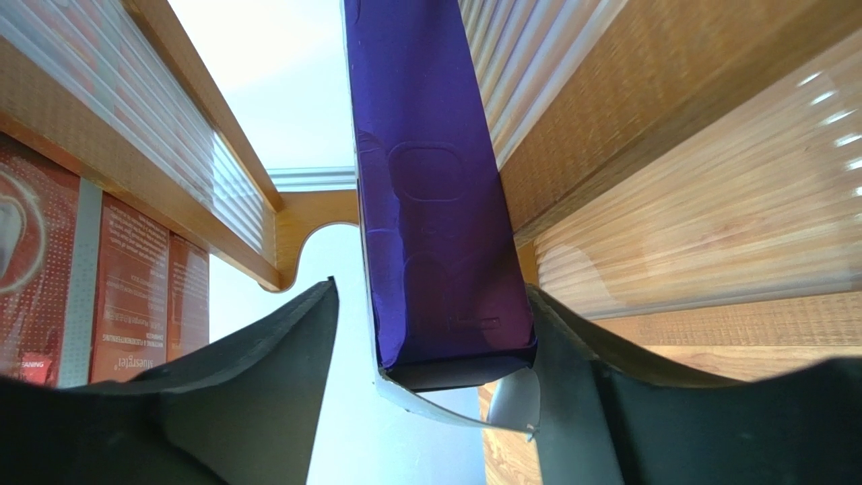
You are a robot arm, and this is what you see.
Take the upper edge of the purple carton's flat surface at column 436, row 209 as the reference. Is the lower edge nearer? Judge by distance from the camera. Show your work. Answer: Normal (right, down, forward): x=0.10, y=-0.41, z=-0.91
Result: Yes.
